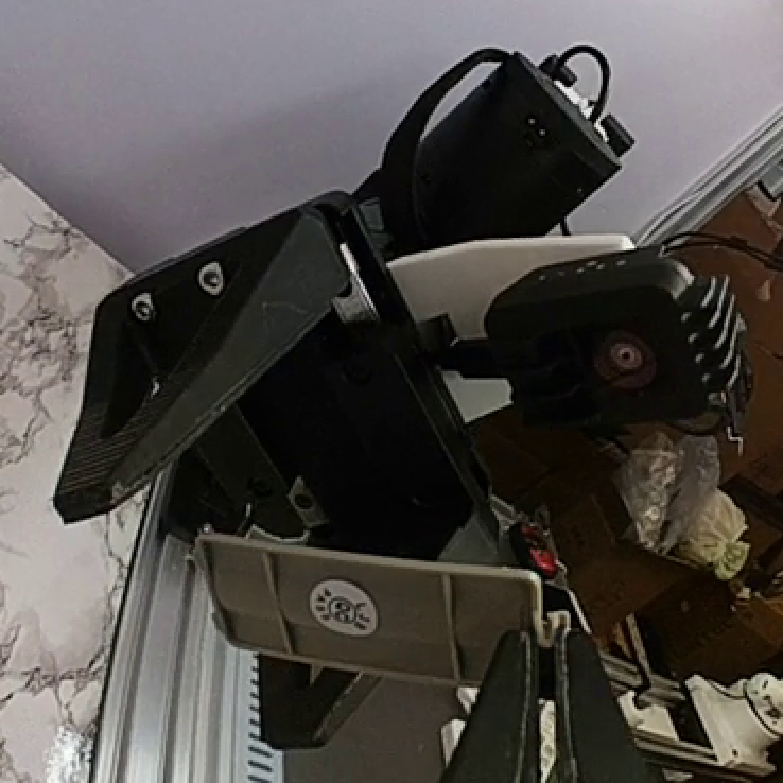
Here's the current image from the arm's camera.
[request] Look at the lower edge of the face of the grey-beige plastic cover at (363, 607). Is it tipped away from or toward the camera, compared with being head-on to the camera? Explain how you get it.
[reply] Normal (right, down, forward): x=-0.30, y=0.35, z=-0.89
Result: Away from the camera
